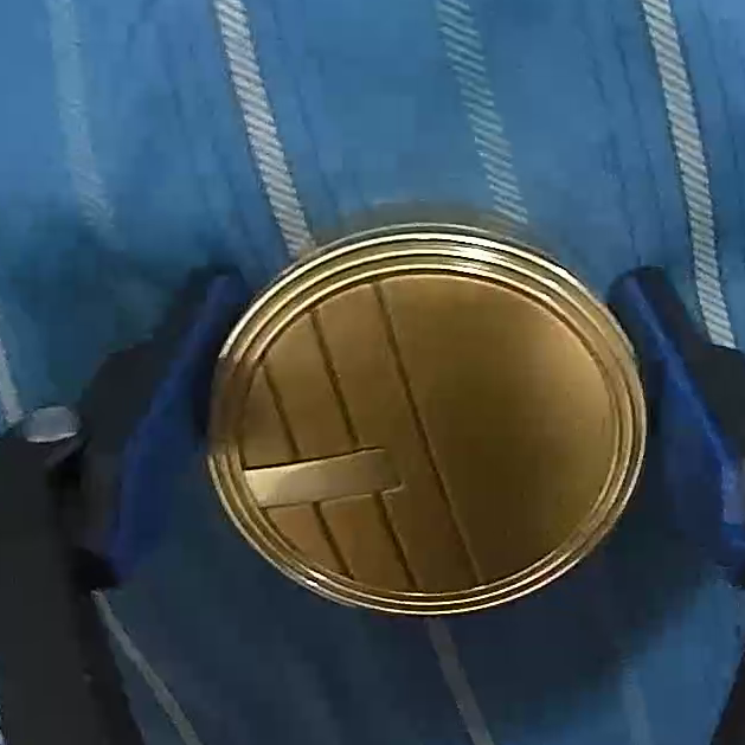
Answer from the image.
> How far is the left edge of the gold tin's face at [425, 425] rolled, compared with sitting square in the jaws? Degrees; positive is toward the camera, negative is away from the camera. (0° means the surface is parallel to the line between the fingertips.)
-2
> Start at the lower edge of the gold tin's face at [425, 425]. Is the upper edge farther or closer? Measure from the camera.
closer
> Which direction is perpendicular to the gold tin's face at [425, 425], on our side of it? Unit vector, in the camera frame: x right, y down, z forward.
[-0.09, 0.29, -0.95]
